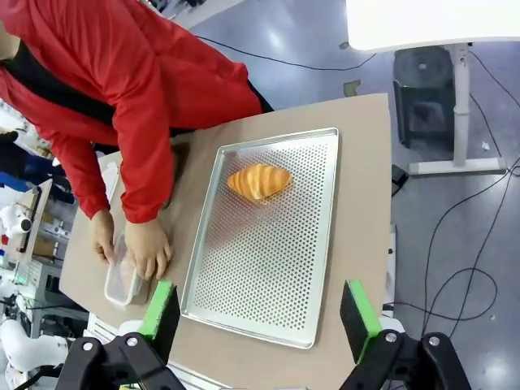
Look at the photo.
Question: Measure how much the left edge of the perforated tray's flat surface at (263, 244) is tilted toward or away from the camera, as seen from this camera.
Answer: 32° away from the camera

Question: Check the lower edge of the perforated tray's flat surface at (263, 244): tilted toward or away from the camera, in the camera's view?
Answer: toward the camera

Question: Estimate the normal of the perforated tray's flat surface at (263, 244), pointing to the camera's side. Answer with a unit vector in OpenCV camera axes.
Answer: x=-0.52, y=-0.38, z=-0.76

